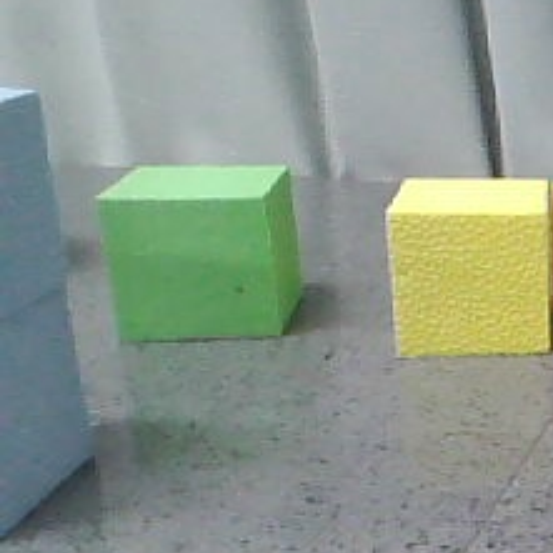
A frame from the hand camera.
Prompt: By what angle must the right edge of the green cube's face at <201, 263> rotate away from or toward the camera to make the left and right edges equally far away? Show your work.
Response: Normal (right, down, forward): (-0.17, 0.29, -0.94)
Result: turn it 13° away from the camera

